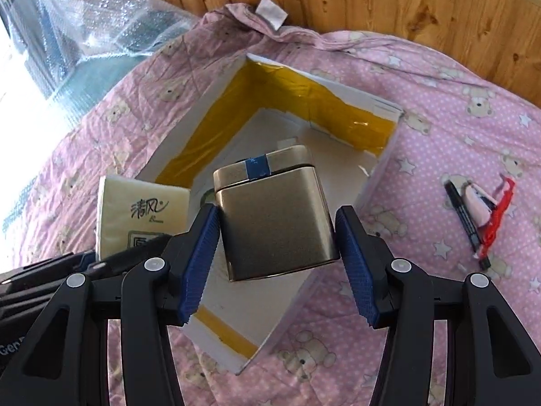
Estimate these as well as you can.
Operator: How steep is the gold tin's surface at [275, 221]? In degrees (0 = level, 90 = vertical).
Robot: 18°
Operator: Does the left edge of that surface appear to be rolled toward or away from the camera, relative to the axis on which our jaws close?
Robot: away
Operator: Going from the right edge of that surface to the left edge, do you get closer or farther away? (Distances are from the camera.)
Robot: farther away
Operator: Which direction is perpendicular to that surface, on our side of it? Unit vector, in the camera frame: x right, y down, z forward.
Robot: (-0.28, -0.07, -0.96)
